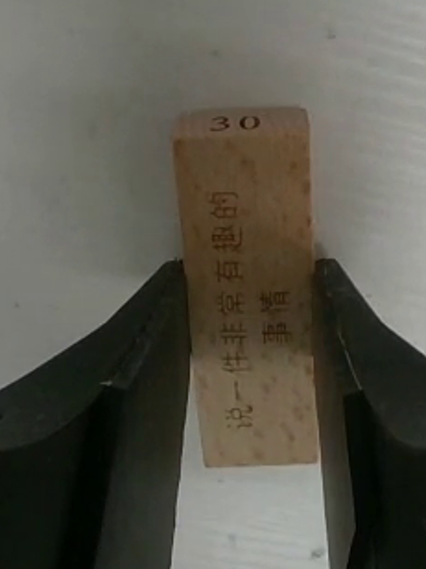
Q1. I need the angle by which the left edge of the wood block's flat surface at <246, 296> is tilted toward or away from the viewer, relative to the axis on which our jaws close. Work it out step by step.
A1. Normal (right, down, forward): [-0.17, 0.47, -0.87]
Line between the fingertips: [1.00, -0.01, -0.10]
Result: away by 5 degrees

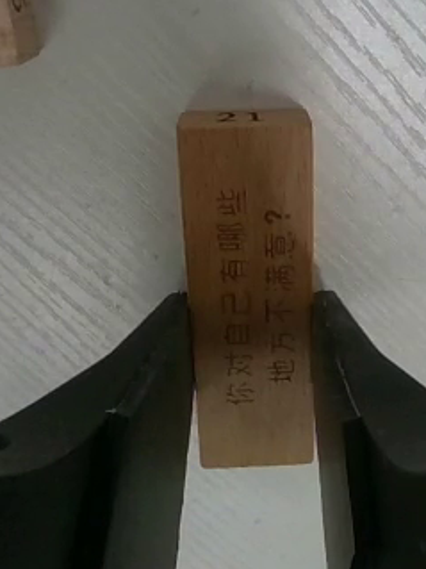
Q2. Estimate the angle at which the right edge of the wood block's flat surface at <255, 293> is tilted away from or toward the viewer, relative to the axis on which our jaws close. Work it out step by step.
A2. Normal (right, down, forward): [-0.05, 0.41, -0.91]
Line between the fingertips: [0.99, -0.01, -0.10]
Result: away by 2 degrees

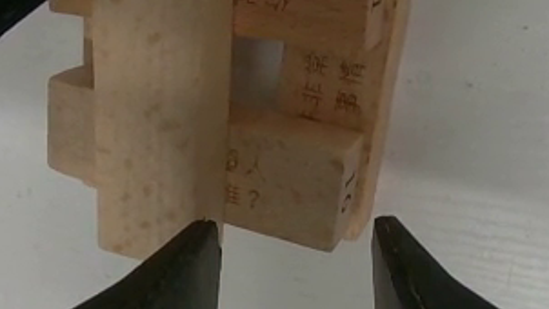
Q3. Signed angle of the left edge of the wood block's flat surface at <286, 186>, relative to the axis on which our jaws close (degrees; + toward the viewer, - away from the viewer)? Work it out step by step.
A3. Normal (right, down, forward): [-0.36, 0.32, -0.88]
Line between the fingertips: [1.00, -0.01, -0.07]
Result: -17

